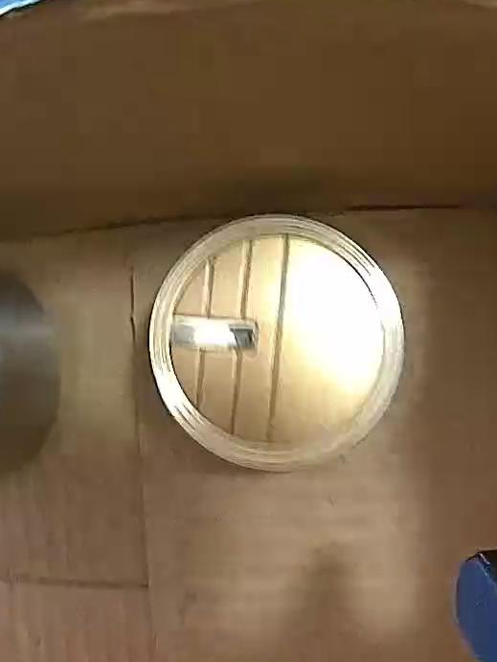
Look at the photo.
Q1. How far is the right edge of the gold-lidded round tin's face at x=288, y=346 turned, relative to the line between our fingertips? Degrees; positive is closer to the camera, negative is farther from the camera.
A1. 8

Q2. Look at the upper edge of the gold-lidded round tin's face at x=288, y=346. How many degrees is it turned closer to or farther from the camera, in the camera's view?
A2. farther from the camera by 1°

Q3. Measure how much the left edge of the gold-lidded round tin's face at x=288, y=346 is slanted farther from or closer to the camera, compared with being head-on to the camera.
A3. farther from the camera by 1°

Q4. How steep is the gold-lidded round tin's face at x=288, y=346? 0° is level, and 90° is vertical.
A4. 1°

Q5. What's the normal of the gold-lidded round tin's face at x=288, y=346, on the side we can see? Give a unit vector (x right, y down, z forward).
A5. x=-0.08, y=-0.04, z=-1.00

